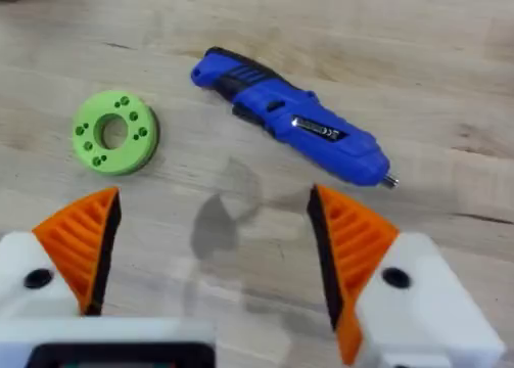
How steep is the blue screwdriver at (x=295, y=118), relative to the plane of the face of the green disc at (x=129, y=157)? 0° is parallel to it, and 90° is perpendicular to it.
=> 3 deg
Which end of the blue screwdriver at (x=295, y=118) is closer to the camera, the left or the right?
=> The right end
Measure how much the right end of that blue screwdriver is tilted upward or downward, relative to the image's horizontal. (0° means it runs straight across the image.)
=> Downward by 35 deg
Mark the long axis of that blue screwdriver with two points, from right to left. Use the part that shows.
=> (x=394, y=187) and (x=202, y=54)
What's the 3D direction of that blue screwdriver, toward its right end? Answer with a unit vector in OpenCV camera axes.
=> [0.79, 0.61, -0.11]
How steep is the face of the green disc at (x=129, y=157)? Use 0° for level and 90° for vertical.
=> 1 deg
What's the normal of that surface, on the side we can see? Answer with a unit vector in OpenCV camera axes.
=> [-0.04, -0.06, -1.00]
